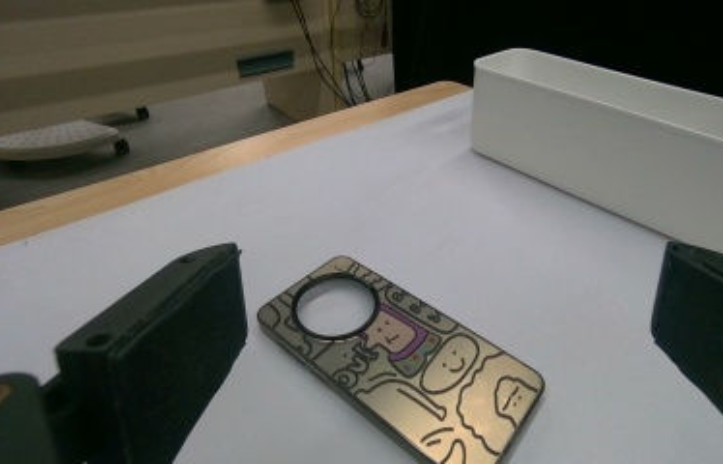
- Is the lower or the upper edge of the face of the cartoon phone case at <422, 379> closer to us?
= Lower
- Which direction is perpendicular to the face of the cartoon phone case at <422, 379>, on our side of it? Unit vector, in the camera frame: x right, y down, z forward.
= (-0.05, -0.78, -0.63)
